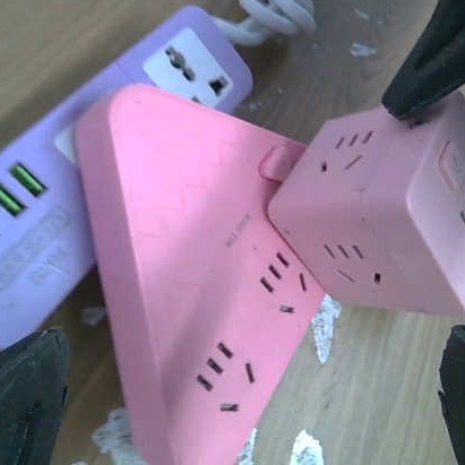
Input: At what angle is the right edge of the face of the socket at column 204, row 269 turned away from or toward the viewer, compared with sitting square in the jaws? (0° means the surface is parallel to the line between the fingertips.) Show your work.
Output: Normal (right, down, forward): x=0.62, y=-0.06, z=-0.78
Line between the fingertips: x=1.00, y=-0.01, z=-0.05
Result: 41° away
